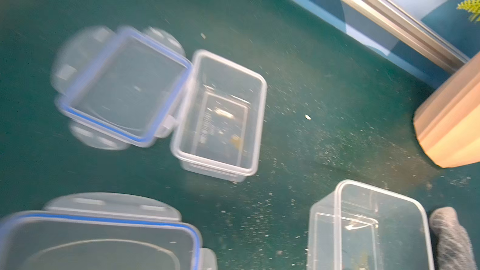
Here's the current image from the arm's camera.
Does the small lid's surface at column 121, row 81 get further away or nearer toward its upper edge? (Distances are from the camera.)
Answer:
further away
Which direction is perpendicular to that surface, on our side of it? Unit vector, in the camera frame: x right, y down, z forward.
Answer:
(0.22, -0.49, -0.85)
